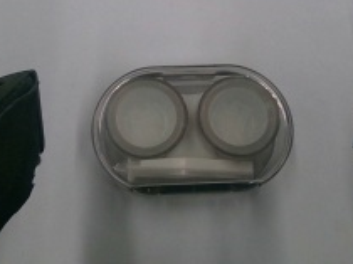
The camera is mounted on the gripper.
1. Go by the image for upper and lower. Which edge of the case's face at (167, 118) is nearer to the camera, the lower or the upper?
the lower edge
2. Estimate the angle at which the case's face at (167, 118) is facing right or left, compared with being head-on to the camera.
1 degree right
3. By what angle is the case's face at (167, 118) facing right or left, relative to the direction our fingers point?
1 degree right
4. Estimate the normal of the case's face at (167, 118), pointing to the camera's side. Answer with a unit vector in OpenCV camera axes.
[0.04, -0.18, -0.98]
